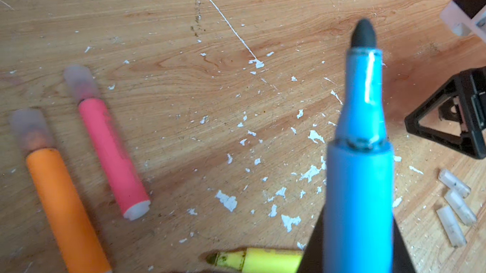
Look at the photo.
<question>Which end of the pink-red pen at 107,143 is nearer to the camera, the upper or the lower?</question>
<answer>Lower.</answer>
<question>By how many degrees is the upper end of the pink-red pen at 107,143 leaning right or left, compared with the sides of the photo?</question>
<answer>Left by 24°.</answer>
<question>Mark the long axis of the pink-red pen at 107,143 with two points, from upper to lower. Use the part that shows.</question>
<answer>72,65 and 140,216</answer>
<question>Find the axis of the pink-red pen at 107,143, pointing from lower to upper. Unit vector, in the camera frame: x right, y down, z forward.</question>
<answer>[-0.51, -0.80, 0.32]</answer>
